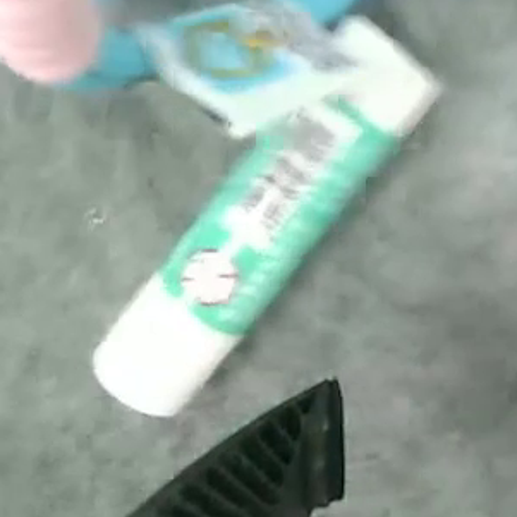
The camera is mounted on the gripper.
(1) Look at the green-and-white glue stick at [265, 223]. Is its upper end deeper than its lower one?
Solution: Nope
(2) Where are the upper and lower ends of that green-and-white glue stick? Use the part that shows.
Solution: [409, 55] and [115, 397]
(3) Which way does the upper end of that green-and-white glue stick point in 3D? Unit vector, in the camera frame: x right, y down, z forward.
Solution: [0.63, -0.74, -0.24]
